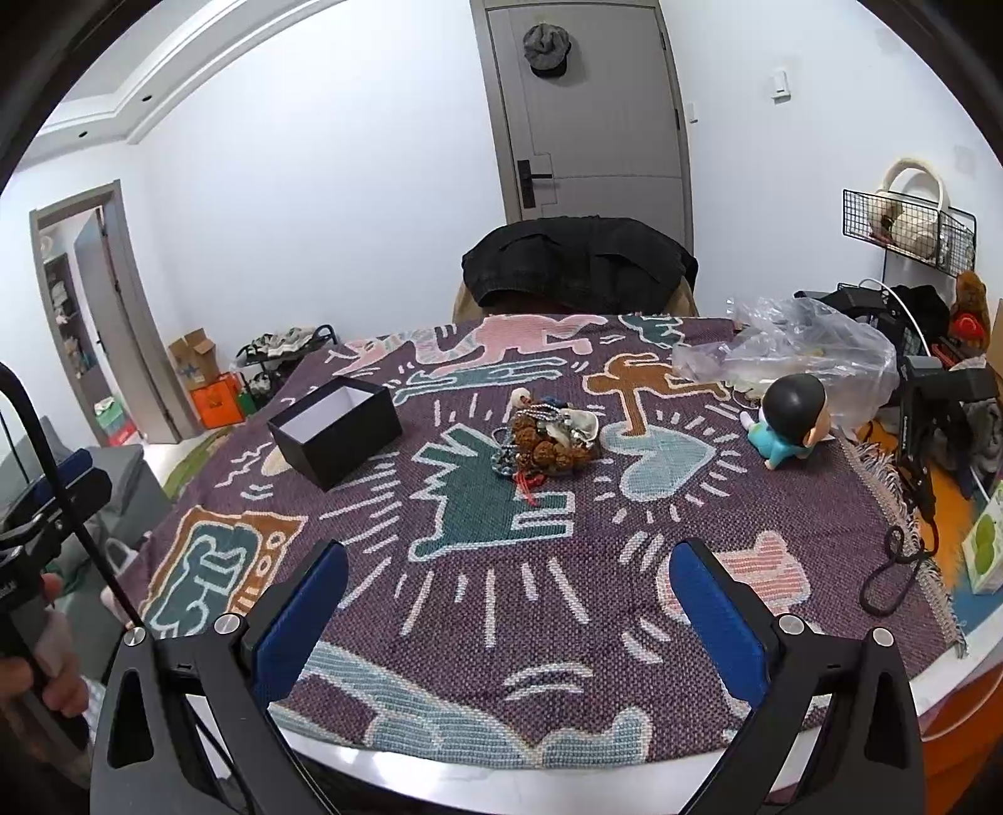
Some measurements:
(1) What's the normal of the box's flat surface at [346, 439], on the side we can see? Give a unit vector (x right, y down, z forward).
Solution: (0.80, 0.20, -0.56)
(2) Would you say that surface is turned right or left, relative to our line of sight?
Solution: right
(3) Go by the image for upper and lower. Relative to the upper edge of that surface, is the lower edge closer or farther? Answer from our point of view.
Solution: farther
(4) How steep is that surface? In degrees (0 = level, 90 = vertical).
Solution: 90 degrees
